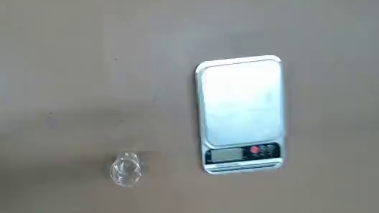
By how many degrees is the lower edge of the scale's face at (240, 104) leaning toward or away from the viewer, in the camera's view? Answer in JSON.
{"direction": "away", "degrees": 9}
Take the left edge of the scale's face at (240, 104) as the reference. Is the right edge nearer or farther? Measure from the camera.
farther
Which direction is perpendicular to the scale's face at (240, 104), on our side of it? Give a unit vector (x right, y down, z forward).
x=0.10, y=0.15, z=-0.98
